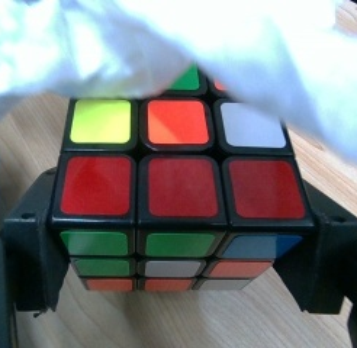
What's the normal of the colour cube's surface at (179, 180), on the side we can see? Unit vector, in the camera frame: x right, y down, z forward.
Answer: (0.13, -0.52, -0.84)
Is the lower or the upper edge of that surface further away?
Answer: the upper edge
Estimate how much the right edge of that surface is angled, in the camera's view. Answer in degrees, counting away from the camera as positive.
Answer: 9
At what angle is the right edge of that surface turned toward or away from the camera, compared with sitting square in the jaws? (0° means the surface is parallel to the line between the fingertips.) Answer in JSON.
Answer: {"direction": "none", "degrees": 0}
